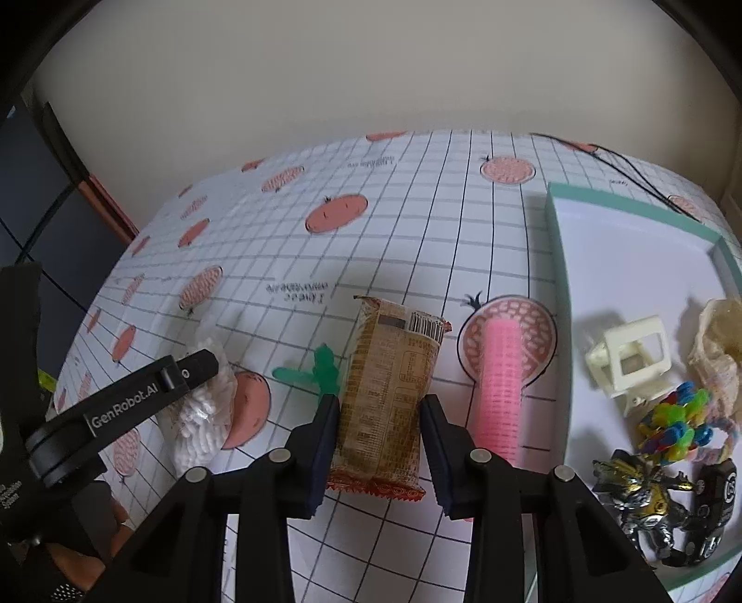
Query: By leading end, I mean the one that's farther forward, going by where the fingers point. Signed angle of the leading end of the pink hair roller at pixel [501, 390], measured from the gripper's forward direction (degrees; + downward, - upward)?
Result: -45
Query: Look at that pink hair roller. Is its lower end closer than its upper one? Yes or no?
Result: Yes.
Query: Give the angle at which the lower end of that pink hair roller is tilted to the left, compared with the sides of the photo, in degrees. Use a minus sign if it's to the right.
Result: 2
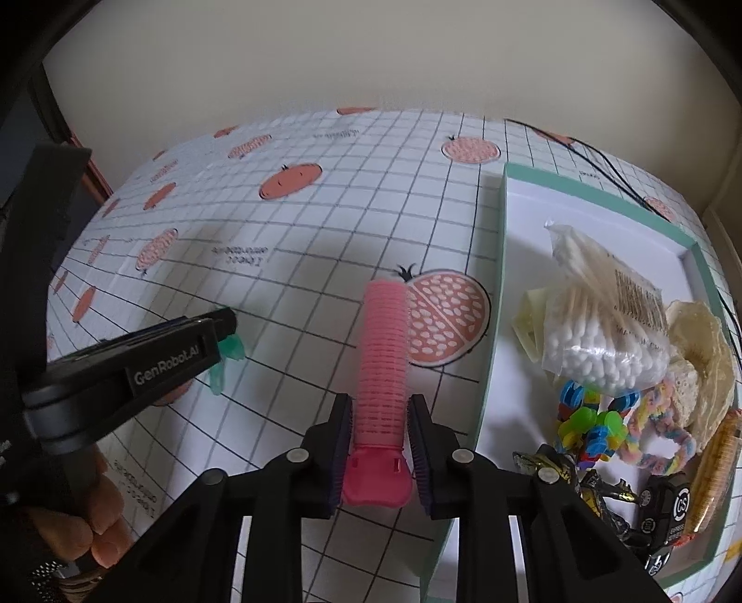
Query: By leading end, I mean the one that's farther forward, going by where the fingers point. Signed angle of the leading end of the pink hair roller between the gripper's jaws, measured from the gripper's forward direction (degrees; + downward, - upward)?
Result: -48
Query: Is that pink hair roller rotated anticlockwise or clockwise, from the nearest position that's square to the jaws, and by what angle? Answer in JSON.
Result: {"direction": "clockwise", "degrees": 4}
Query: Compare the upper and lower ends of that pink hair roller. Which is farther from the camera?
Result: Upper.
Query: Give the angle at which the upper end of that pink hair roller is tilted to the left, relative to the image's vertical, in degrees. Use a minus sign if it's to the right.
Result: -3
